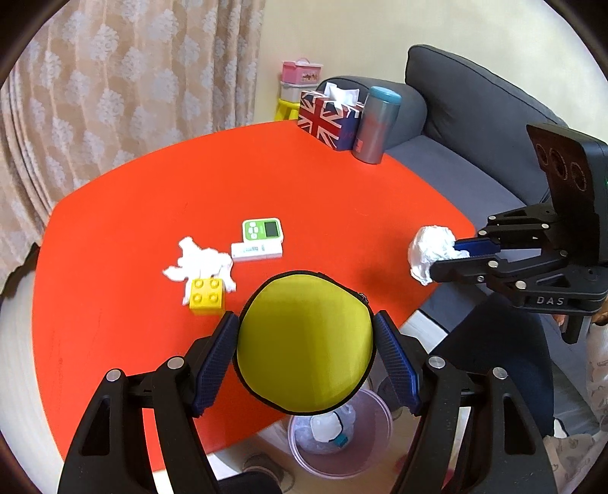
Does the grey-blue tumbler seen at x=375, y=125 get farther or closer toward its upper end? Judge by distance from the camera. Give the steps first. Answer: Ends: upper x=386, y=88; lower x=364, y=162
Axis, lower to upper (right, down, forward): [0.12, -0.66, -0.75]
Result: closer
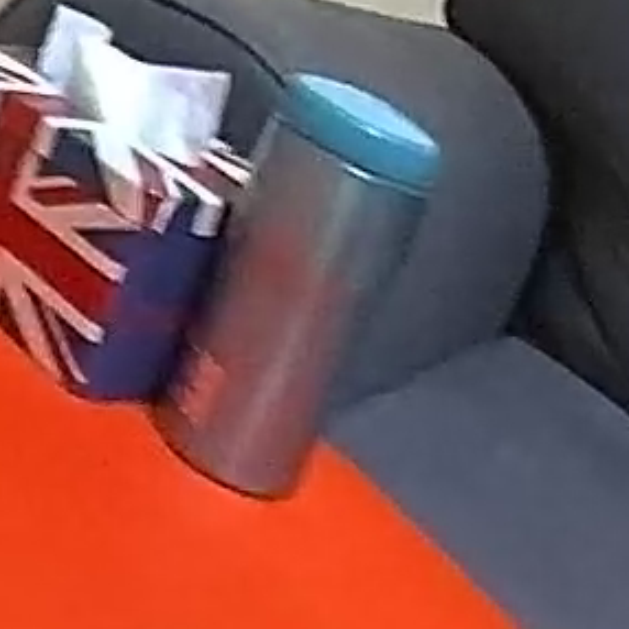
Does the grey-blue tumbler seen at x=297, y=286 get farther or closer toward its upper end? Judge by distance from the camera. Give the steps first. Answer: Ends: upper x=369, y=92; lower x=215, y=478
Axis, lower to upper (right, down, forward): [0.41, -0.87, -0.28]
Result: closer
